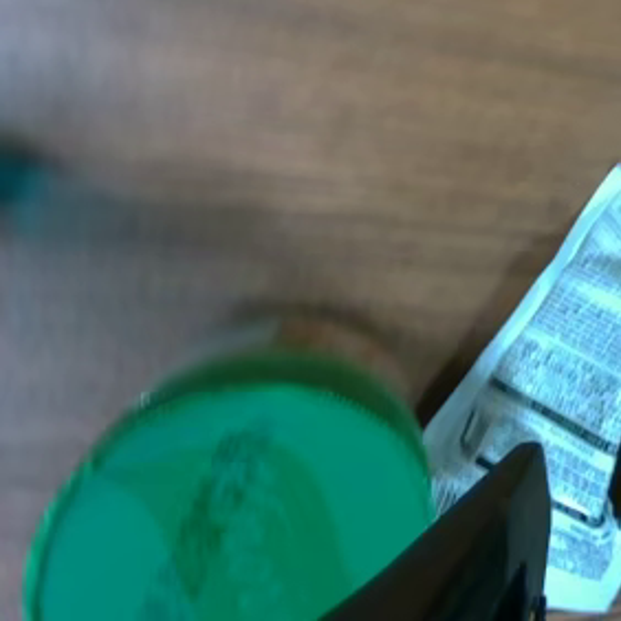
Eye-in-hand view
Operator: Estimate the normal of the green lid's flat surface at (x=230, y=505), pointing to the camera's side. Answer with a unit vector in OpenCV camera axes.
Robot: (-0.06, 0.16, -0.98)
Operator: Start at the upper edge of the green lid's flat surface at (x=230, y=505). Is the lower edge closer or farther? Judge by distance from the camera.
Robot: Farther
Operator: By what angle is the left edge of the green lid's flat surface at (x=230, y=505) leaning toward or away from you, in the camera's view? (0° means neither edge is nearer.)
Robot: Away by 7°
